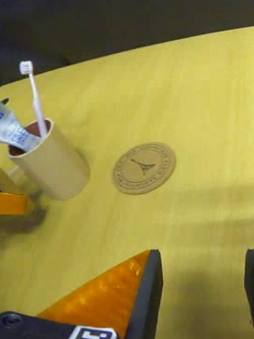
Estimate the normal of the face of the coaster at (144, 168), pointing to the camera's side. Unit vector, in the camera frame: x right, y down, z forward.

x=-0.46, y=-0.61, z=-0.65

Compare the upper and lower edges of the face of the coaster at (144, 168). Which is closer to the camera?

The lower edge

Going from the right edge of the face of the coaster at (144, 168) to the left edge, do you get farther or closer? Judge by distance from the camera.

Farther

